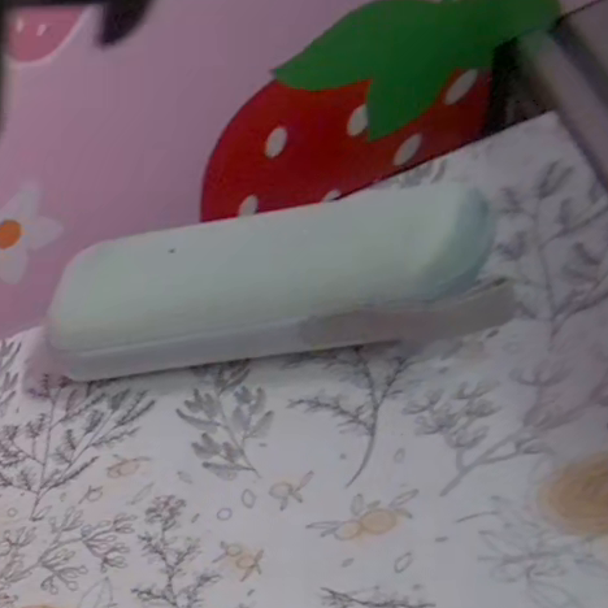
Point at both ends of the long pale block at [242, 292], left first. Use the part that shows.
[28, 324] and [520, 250]
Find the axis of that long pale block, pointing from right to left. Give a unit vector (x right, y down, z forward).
x=-0.98, y=0.00, z=0.19
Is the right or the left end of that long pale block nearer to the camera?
right
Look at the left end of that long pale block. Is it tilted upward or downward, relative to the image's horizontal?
down
